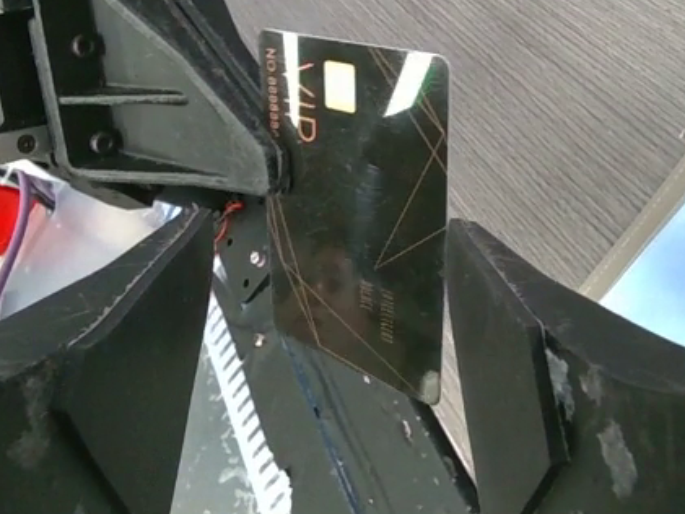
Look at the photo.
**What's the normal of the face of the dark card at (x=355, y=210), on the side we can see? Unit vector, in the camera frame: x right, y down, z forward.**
x=-0.63, y=0.36, z=-0.69

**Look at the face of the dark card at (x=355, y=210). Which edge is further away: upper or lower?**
lower

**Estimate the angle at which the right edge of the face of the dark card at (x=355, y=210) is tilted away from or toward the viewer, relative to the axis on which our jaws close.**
toward by 40 degrees

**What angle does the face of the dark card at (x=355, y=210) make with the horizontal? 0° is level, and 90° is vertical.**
33 degrees

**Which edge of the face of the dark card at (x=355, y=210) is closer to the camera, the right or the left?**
right

